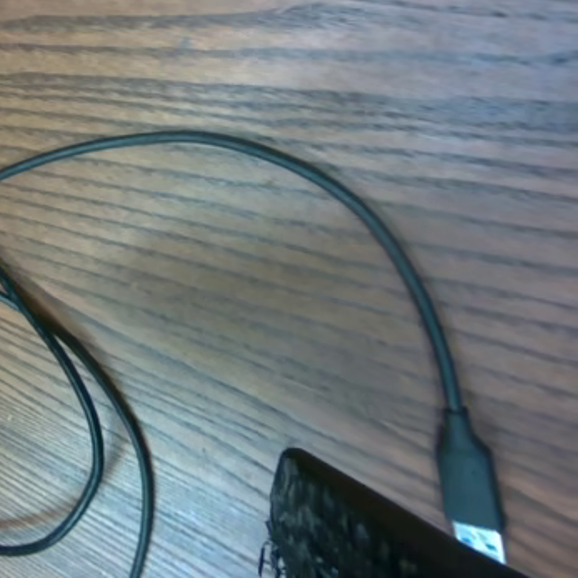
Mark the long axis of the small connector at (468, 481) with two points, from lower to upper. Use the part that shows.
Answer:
(484, 560) and (454, 410)
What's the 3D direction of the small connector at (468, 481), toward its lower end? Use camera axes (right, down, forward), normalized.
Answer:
(0.17, 0.98, 0.11)
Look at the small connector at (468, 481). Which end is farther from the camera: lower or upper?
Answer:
The lower end.
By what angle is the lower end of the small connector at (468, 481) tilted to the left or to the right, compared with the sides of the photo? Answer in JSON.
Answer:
{"direction": "right", "degrees": 11}
